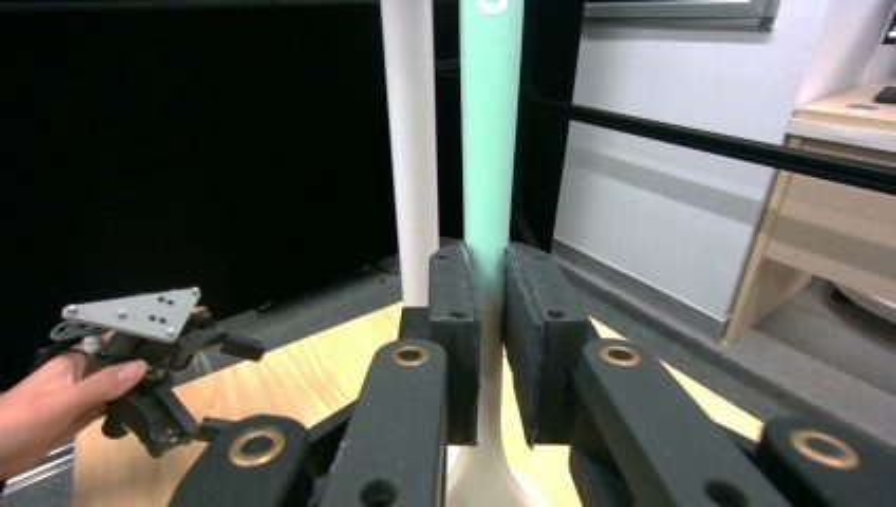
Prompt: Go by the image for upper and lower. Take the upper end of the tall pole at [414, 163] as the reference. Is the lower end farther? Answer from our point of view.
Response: yes

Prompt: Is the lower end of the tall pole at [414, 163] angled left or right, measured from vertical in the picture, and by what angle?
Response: 2° right

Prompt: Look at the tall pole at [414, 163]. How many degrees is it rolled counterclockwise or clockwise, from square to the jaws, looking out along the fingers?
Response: 1° counterclockwise

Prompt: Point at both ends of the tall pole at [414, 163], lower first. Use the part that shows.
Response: [420, 307] and [408, 0]

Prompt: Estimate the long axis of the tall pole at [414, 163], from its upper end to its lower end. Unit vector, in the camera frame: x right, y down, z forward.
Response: (0.00, 0.87, 0.48)

